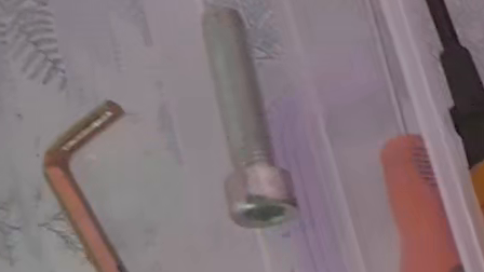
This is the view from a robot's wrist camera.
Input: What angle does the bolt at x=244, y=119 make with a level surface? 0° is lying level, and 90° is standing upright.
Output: 1°
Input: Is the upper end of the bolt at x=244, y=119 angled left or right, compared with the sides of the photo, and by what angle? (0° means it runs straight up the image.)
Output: Left by 12°
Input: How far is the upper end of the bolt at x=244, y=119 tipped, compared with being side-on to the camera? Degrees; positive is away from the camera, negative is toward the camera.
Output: 30
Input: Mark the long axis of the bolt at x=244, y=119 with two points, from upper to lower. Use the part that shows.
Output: x=219, y=5 and x=267, y=227
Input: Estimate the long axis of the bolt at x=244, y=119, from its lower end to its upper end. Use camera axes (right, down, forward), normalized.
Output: x=-0.14, y=-0.87, z=0.48
